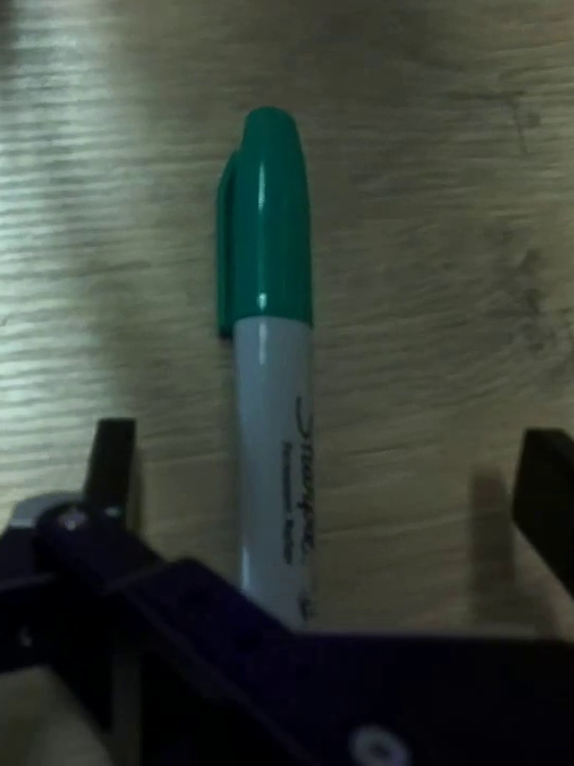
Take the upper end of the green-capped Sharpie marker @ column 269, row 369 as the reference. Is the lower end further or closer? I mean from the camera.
Closer.
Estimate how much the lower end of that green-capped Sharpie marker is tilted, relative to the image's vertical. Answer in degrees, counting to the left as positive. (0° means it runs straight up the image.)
-2
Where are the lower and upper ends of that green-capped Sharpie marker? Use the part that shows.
column 280, row 627 and column 259, row 108
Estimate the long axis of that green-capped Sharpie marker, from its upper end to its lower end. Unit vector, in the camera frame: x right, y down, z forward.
[0.04, 0.98, -0.19]
